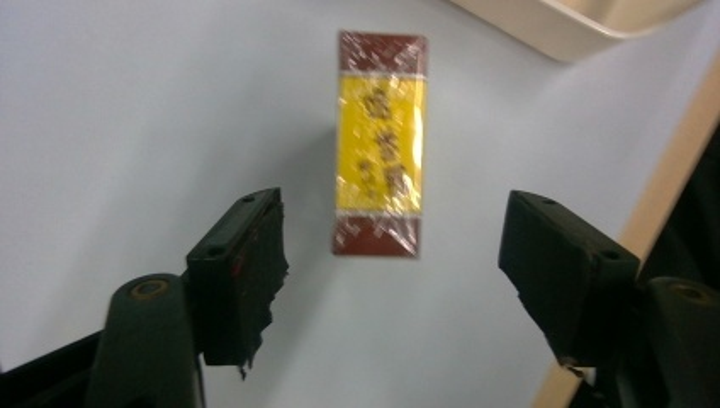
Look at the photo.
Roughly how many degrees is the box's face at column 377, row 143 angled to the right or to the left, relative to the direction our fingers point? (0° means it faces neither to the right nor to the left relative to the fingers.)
To the left by 1 degree.

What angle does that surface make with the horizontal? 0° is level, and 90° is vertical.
2 degrees.

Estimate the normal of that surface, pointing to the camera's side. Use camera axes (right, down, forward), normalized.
x=-0.01, y=0.01, z=-1.00

